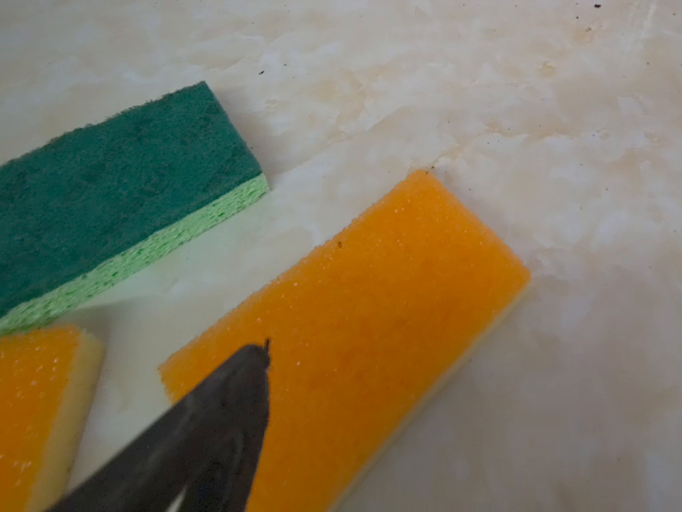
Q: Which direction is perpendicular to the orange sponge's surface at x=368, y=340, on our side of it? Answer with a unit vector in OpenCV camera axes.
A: (-0.20, -0.45, -0.87)
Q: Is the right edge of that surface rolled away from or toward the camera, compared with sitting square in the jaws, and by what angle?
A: away by 3 degrees
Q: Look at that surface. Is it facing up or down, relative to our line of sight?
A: up
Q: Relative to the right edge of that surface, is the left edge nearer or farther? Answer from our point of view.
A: farther
